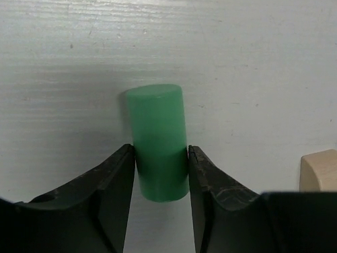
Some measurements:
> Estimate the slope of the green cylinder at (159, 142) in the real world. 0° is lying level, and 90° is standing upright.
2°
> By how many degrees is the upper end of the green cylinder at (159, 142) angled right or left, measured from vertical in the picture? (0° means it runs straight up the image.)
6° left
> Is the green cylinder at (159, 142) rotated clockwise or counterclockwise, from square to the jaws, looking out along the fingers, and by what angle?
6° counterclockwise
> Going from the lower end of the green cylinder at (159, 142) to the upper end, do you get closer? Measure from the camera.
yes
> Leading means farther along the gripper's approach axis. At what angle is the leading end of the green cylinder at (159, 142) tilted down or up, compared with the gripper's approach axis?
55° up
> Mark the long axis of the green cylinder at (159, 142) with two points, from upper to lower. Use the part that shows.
(153, 84) and (166, 201)
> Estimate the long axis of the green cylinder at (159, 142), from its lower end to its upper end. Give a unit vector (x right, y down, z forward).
[-0.09, -0.95, -0.29]
